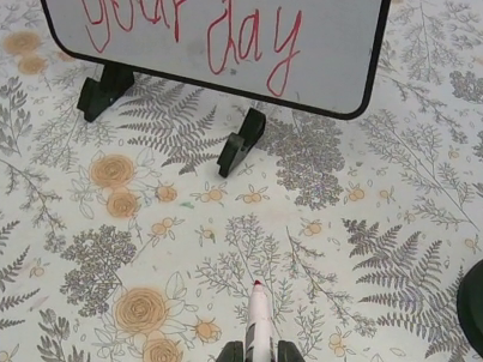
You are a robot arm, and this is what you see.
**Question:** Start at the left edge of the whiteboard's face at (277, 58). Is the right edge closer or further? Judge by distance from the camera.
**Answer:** closer

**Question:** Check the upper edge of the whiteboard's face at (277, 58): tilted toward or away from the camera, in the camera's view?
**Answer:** toward

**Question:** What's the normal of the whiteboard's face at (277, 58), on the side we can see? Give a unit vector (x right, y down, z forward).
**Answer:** x=-0.42, y=0.55, z=-0.72

